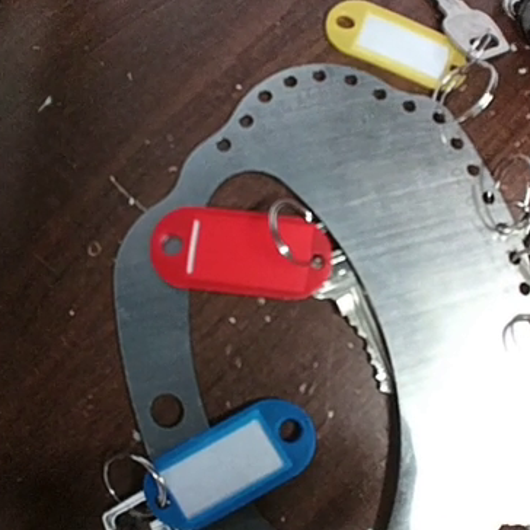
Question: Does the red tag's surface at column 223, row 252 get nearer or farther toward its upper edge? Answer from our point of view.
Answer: Farther

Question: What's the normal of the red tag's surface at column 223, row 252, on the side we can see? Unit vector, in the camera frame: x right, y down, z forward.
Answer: (-0.02, -0.17, -0.99)

